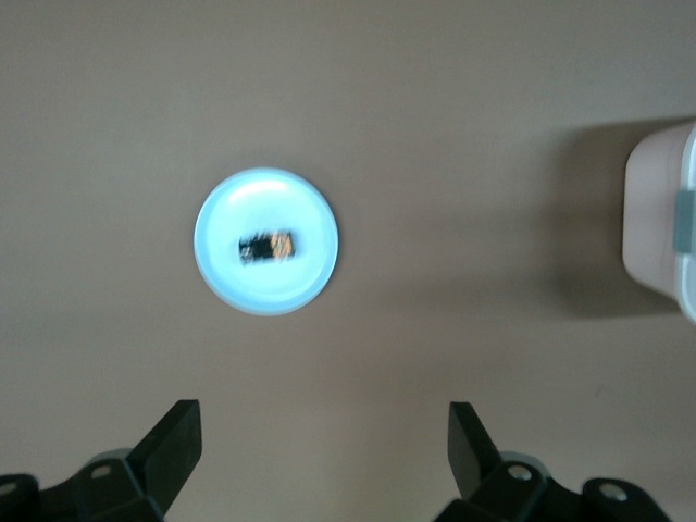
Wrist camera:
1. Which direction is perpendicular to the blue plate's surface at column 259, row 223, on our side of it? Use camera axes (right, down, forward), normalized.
[-0.01, 0.20, -0.98]
